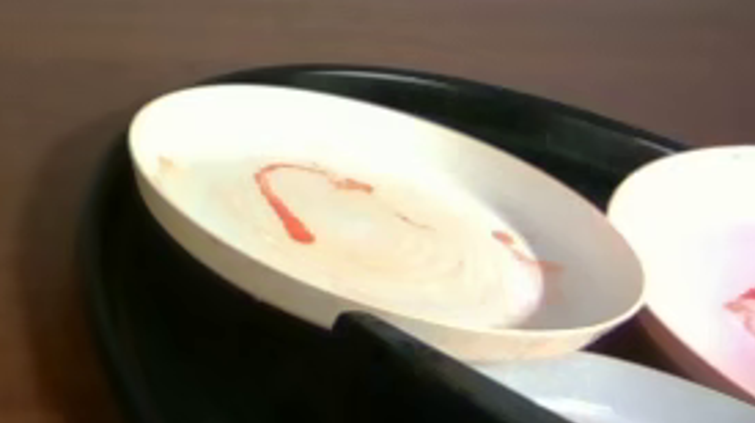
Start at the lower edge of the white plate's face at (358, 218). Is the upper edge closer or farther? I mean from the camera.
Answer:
Farther.
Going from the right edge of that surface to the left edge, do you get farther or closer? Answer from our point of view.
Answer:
Closer.
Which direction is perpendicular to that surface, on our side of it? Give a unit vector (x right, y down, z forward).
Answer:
[0.34, -0.82, -0.46]
